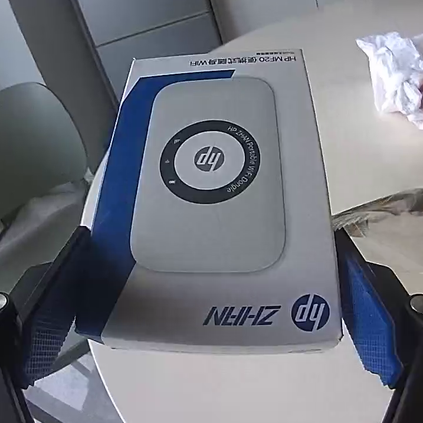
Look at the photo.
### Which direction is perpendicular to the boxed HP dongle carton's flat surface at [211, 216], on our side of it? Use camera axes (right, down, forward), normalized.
(-0.14, -0.43, -0.89)

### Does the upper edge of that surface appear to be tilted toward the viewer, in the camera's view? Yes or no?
No.

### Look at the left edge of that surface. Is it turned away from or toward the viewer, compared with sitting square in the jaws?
Away from the viewer.

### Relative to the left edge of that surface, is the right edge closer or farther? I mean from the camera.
Closer.

